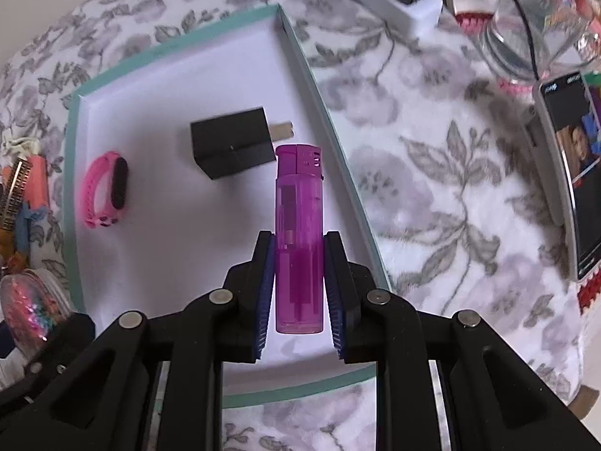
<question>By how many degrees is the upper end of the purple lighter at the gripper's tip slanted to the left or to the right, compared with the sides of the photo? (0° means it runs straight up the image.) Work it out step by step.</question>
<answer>Ends: upper x=298, y=144; lower x=297, y=333
Result: 0°</answer>
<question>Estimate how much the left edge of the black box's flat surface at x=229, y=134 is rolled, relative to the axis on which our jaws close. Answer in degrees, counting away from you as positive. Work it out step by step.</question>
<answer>Normal (right, down, forward): x=0.02, y=-0.14, z=-0.99
Line between the fingertips: x=1.00, y=0.00, z=0.02
Result: 0</answer>
